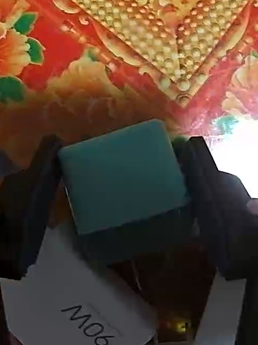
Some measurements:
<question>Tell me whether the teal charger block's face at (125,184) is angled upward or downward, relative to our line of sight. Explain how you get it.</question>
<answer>Normal (right, down, forward): x=-0.06, y=-0.23, z=-0.97
Result: up</answer>
